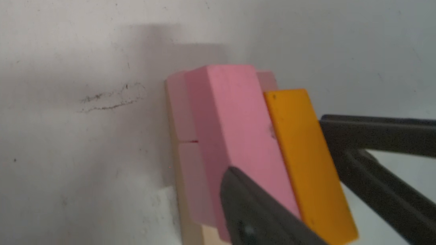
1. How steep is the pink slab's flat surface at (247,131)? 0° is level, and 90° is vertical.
2 degrees
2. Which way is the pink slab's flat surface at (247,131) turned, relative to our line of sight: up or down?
Up
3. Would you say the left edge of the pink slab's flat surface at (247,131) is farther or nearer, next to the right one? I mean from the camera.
Nearer
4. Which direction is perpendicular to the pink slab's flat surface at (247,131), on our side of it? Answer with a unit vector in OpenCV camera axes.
(0.70, -0.15, -0.70)
